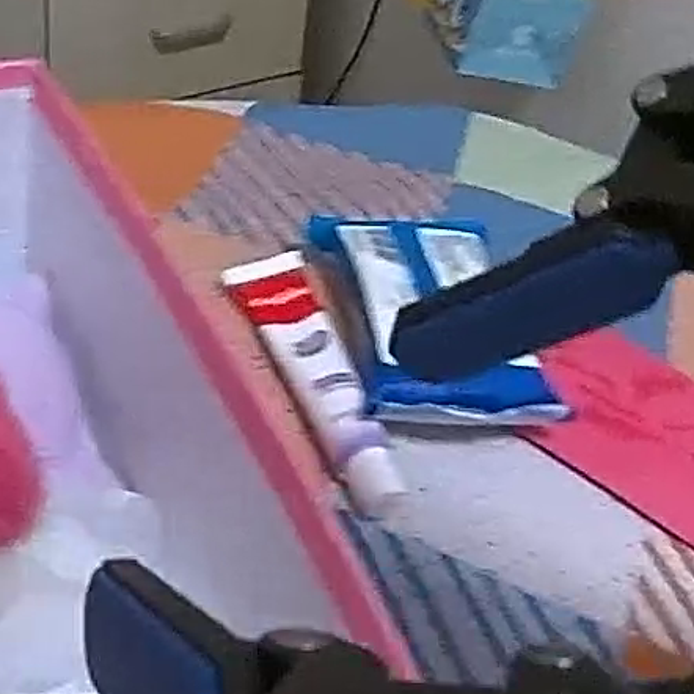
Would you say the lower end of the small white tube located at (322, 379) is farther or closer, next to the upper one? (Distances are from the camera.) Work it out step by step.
Ends: lower (385, 508); upper (255, 253)
Axis, upper to lower (right, down, forward): (0.36, 0.62, -0.69)
Result: closer
